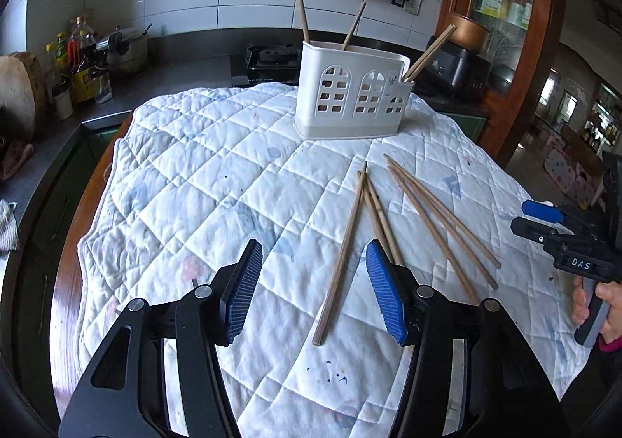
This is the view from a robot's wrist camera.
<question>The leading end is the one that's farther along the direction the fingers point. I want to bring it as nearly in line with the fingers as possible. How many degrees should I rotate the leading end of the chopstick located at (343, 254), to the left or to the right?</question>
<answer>Turn it left by 19 degrees</answer>
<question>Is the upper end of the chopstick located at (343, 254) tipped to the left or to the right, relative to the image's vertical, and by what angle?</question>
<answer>Right by 15 degrees</answer>
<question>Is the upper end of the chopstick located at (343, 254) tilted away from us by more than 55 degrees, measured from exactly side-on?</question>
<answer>Nope</answer>
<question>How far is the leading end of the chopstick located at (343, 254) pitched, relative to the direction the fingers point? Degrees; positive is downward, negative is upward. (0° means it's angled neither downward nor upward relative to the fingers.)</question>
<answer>-26</answer>
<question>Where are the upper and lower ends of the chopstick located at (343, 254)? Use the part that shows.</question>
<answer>(366, 160) and (315, 345)</answer>
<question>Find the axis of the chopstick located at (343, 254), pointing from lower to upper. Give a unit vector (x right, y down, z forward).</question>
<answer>[0.30, -0.72, 0.62]</answer>
